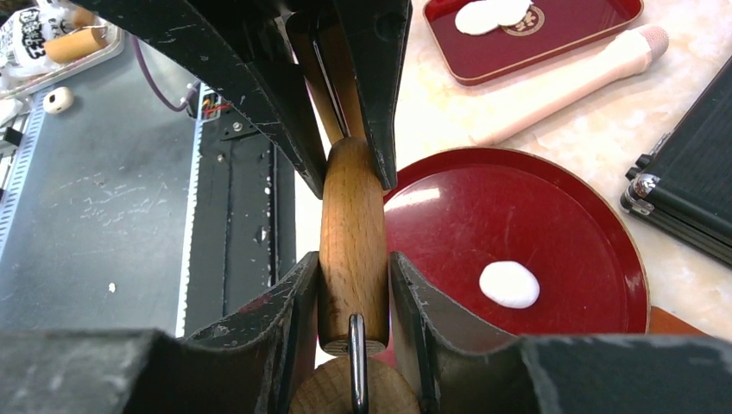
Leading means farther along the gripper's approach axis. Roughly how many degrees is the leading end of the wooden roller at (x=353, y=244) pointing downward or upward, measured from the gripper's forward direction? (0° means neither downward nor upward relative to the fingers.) up by 3 deg
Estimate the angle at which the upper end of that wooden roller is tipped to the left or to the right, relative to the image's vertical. 0 deg
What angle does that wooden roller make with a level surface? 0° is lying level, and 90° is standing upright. 14 deg
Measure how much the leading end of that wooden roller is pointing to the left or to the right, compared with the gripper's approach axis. left by 1 deg
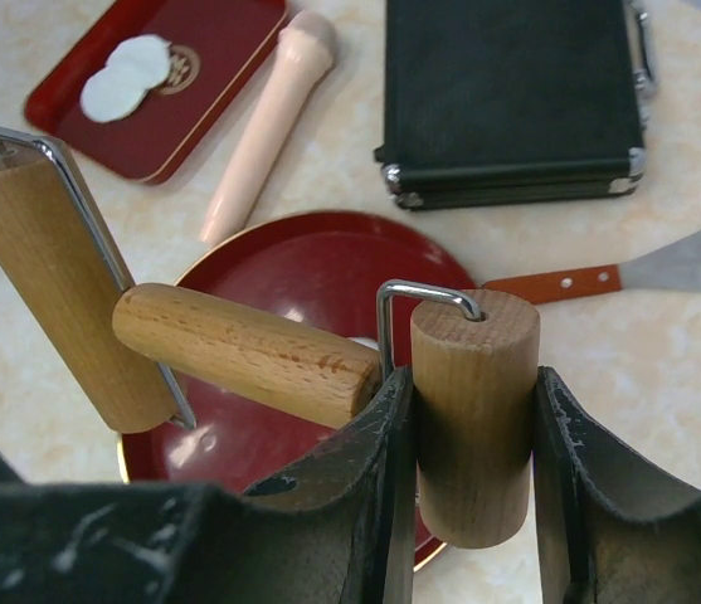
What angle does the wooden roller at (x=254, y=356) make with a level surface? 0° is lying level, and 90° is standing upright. 10 deg
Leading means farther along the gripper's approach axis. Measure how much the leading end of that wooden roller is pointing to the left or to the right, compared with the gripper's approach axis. left by 67 deg
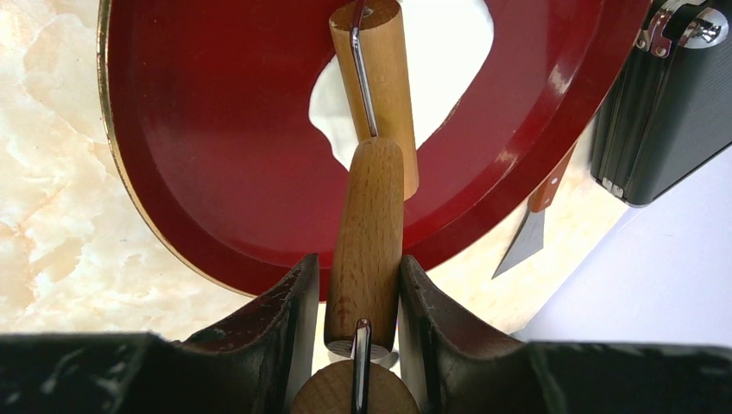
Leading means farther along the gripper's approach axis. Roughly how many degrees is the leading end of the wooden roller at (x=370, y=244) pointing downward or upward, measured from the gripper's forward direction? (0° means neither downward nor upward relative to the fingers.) up by 3 deg
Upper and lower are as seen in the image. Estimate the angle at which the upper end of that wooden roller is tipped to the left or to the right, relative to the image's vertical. right by 7 deg
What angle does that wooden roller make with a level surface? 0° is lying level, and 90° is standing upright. 56 deg
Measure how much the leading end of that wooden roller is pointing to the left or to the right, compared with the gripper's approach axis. right by 6 deg
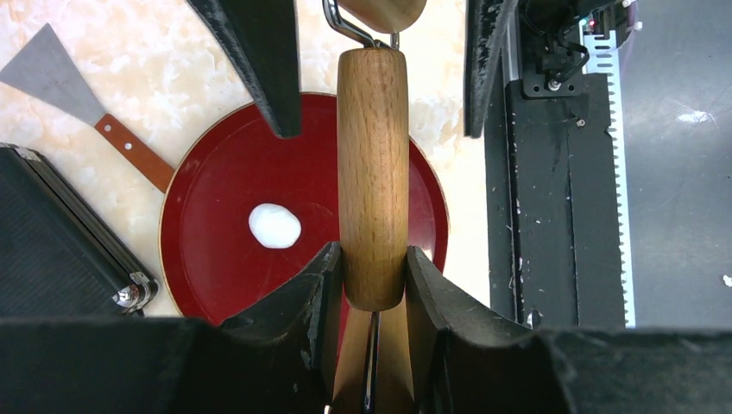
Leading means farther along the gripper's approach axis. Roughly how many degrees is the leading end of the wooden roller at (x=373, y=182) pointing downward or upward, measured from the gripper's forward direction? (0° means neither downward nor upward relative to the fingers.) up by 52 deg
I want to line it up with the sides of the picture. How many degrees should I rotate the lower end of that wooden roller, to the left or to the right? 0 deg
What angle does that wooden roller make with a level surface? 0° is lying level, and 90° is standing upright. 15 deg
